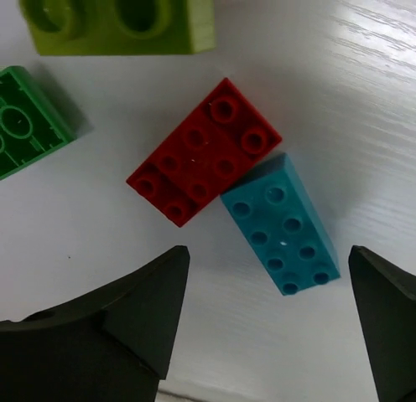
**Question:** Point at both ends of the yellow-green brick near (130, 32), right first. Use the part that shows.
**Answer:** (215, 31) and (29, 32)

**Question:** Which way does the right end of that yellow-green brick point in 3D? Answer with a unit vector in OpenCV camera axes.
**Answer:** (0.97, 0.03, -0.26)

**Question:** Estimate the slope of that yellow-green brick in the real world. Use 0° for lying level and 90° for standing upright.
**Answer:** 0°.

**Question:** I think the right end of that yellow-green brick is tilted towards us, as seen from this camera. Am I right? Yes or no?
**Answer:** Yes.

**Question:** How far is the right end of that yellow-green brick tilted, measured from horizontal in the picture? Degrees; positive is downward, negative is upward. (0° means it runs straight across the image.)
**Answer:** 0

